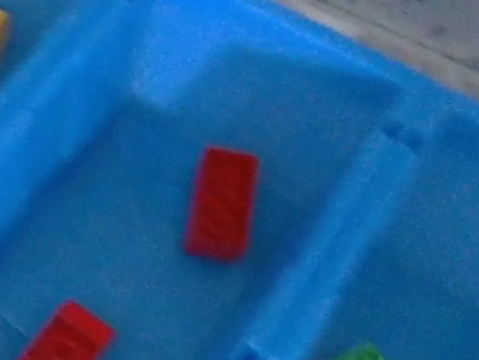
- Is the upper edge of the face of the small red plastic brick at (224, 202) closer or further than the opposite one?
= further
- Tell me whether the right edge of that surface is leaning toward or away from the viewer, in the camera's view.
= away from the viewer
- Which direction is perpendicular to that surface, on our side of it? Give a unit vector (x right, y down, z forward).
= [0.21, -0.49, -0.84]
